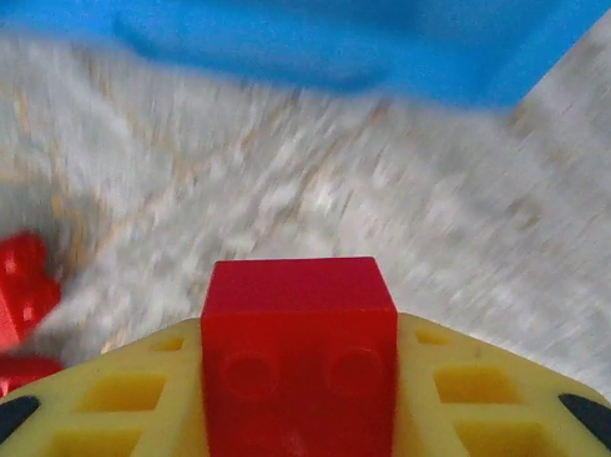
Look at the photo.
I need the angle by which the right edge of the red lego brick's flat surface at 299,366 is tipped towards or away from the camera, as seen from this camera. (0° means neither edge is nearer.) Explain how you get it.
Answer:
Normal (right, down, forward): (0.07, 0.28, -0.96)
Result: 4° away.
